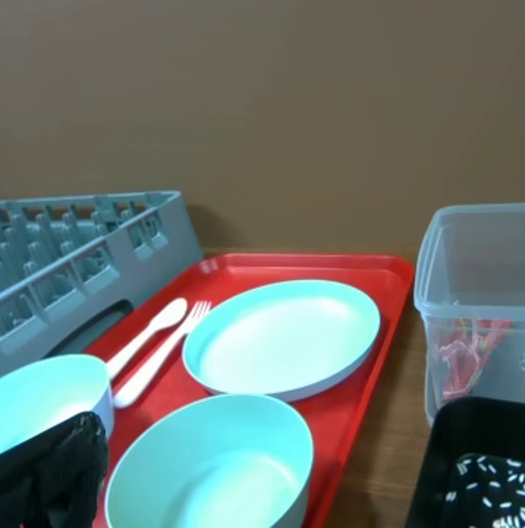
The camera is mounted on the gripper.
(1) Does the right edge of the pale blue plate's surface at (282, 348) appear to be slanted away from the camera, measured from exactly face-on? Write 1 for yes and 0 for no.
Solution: 0
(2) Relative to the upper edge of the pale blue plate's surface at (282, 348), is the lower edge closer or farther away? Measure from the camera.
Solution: closer
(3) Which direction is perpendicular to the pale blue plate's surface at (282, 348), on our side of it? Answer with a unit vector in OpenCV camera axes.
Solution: (-0.20, -0.89, -0.41)
